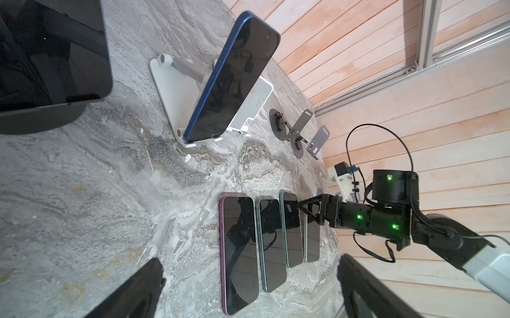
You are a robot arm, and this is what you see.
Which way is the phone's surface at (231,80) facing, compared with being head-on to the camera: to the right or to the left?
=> Right
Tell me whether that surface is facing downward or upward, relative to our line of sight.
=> Down
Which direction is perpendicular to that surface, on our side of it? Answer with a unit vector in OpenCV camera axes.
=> x=0.63, y=0.75, z=-0.20
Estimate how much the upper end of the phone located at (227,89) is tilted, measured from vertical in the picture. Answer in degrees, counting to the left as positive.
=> -29
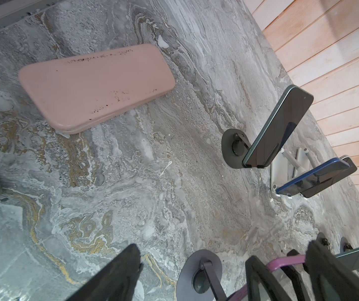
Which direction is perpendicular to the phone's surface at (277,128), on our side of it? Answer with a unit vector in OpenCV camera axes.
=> x=0.26, y=0.62, z=-0.74
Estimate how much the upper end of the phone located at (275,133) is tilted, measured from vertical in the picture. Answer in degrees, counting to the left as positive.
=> -33
